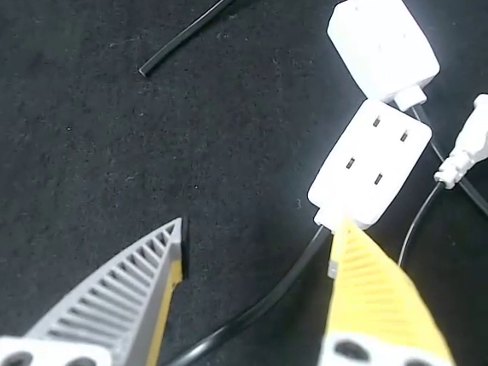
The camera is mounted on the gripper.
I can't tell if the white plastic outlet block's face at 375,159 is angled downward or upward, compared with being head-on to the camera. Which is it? Up.
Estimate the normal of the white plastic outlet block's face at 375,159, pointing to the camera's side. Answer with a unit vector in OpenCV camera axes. x=-0.07, y=-0.24, z=-0.97
